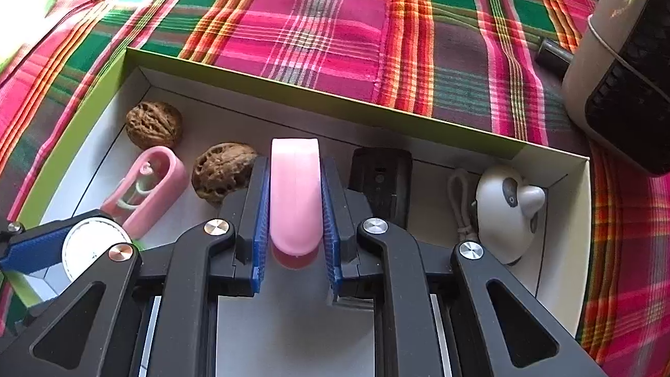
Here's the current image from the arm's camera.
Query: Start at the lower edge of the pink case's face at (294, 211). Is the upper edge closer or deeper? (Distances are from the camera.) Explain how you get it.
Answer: Normal (right, down, forward): [0.01, -0.28, -0.96]
Result: deeper
